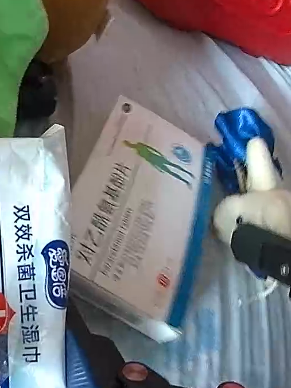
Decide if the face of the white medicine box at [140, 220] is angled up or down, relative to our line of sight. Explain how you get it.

Normal (right, down, forward): (0.44, -0.53, -0.73)
Result: up

